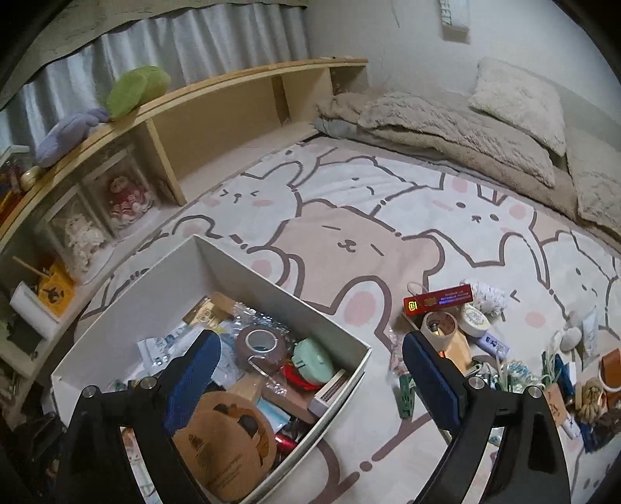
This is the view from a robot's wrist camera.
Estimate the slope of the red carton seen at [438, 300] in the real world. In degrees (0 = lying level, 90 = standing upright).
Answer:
18 deg
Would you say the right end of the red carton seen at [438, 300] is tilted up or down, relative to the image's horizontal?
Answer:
up
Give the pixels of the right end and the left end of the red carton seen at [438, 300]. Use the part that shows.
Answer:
[473, 291] and [403, 308]
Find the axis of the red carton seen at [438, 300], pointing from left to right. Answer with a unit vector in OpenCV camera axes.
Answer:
[0.88, -0.27, -0.38]
